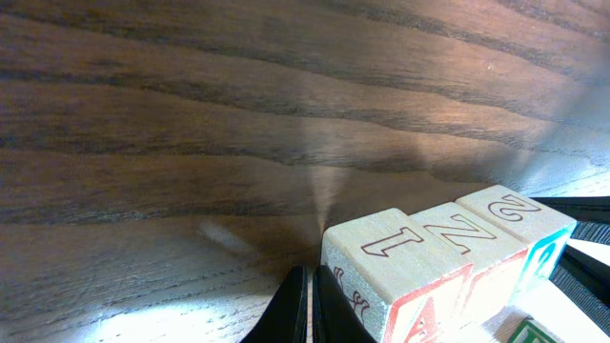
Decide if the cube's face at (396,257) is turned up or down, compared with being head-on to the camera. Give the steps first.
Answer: Normal (right, down, forward): x=0.05, y=-0.87, z=-0.49
Result: up
